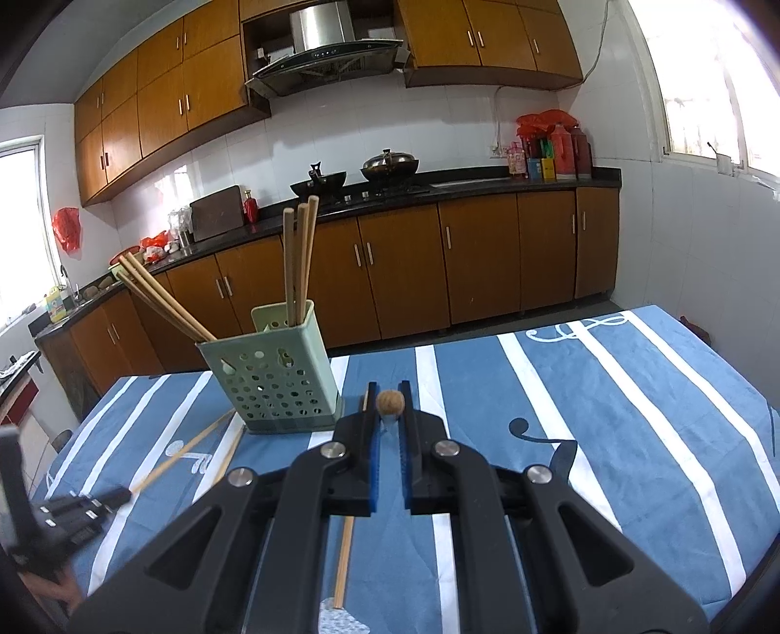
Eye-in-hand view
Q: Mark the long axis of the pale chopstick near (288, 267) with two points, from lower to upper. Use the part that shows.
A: (291, 326) and (289, 207)
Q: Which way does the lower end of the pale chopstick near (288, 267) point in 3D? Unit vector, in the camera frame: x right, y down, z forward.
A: x=-0.21, y=0.66, z=0.72
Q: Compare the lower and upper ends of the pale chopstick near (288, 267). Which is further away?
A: The lower end.
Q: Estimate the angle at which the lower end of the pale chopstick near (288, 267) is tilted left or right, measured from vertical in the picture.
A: Right by 1 degree.
